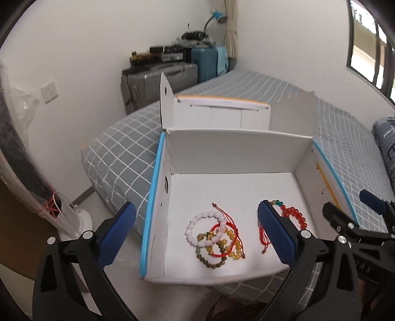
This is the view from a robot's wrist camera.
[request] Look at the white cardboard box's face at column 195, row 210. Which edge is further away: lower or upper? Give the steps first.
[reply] Normal (right, down, forward): (0.04, -0.69, -0.73)
Result: upper
